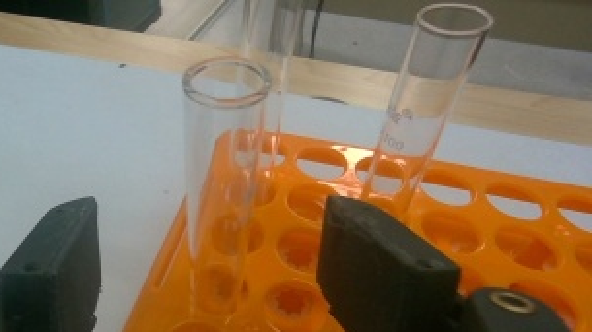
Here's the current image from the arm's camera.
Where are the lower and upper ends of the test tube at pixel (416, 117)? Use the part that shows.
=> (378, 212) and (460, 4)
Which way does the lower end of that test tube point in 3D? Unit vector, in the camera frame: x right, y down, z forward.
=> (-0.06, 0.68, 0.73)
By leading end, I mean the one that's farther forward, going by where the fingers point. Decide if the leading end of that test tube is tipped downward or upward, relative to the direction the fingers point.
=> downward
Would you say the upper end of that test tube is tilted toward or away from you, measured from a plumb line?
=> toward me
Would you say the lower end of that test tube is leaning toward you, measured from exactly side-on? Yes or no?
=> no
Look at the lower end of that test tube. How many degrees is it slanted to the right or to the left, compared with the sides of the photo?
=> 21 degrees to the left
